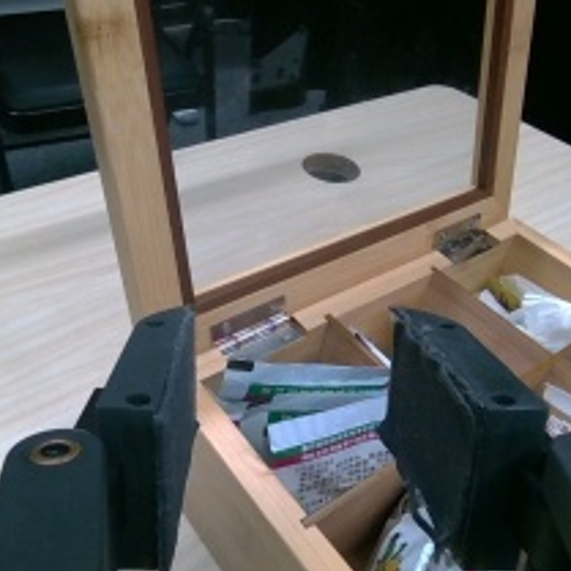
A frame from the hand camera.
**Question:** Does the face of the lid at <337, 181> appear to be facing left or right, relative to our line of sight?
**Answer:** right

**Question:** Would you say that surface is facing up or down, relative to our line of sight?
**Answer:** down

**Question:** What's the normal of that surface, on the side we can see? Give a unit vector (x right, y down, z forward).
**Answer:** (0.62, 0.28, -0.73)

